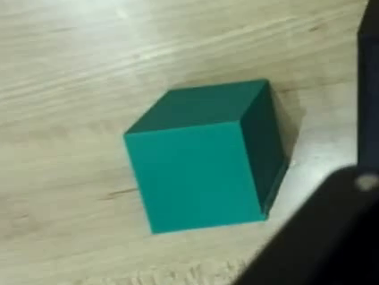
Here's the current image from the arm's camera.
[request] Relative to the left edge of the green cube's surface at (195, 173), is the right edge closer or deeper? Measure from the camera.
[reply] closer
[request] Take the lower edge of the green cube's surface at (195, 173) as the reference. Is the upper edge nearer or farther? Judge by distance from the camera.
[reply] nearer
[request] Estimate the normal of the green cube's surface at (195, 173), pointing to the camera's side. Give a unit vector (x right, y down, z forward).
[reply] x=-0.32, y=0.43, z=-0.84
